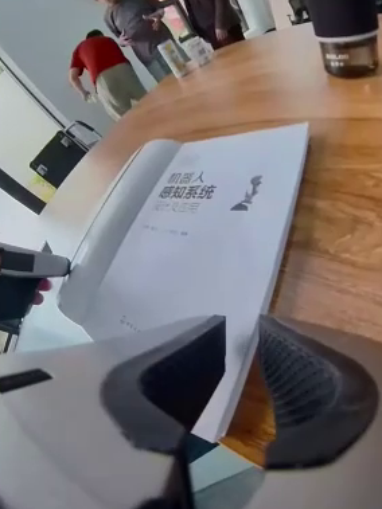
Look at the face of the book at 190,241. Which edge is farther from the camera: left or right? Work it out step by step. Normal (right, down, forward): [-0.57, -0.39, -0.72]
Result: left
